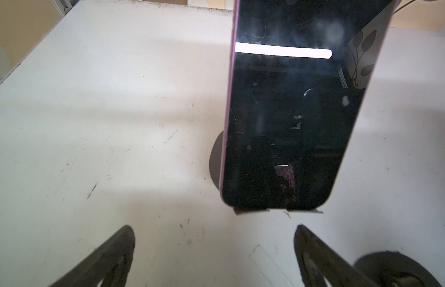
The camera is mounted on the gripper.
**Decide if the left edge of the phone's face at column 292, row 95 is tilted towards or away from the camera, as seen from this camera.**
Towards the camera

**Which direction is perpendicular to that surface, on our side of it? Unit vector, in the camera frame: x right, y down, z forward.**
(0.09, 0.34, -0.94)

